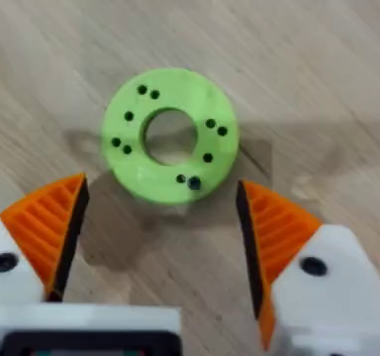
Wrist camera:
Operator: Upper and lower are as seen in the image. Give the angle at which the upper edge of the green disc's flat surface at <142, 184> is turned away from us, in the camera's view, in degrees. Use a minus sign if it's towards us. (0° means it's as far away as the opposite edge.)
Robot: -3
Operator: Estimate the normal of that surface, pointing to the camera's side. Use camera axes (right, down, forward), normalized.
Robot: [-0.01, 0.04, -1.00]
